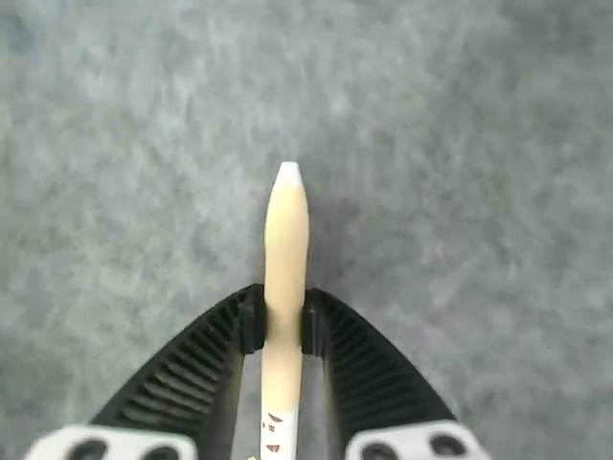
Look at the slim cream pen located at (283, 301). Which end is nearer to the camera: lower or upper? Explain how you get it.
Ends: lower (276, 459); upper (290, 162)
Axis, upper to lower (right, down, forward): x=-0.05, y=0.98, z=0.17
Result: upper

